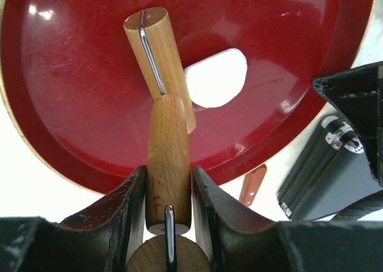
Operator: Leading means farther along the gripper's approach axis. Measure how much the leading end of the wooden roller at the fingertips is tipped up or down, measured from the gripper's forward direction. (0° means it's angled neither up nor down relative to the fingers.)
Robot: up by 3 degrees
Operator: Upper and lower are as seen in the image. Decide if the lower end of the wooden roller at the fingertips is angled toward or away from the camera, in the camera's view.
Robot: toward the camera
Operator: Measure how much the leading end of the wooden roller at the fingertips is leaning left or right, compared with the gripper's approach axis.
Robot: 0 degrees
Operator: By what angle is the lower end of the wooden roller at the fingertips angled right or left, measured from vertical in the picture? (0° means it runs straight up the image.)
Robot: left by 1 degree
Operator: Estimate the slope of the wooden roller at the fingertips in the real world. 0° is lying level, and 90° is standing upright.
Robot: 70 degrees
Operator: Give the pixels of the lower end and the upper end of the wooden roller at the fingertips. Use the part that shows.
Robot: column 166, row 234 and column 169, row 94
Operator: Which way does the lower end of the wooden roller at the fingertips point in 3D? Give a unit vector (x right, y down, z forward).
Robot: x=0.04, y=0.79, z=-0.62
